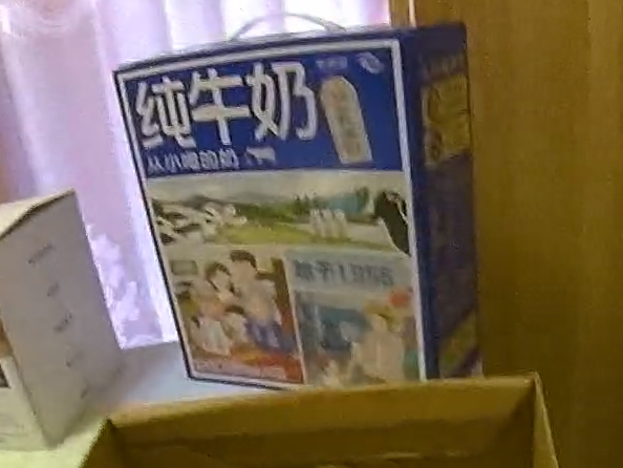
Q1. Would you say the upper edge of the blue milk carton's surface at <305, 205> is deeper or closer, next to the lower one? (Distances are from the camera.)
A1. Closer.

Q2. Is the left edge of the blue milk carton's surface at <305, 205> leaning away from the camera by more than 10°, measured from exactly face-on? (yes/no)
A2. Yes.

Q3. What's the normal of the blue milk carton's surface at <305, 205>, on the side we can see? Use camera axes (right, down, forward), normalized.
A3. x=-0.48, y=0.35, z=-0.80

